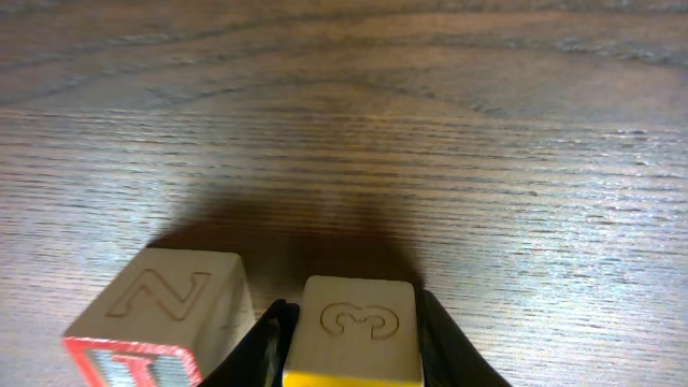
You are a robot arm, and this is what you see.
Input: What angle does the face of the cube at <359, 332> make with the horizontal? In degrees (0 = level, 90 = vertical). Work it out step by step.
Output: Normal (right, down, forward): x=-0.02, y=-0.82, z=-0.57
Up: x=-0.11, y=0.47, z=-0.88
Result: 83°.
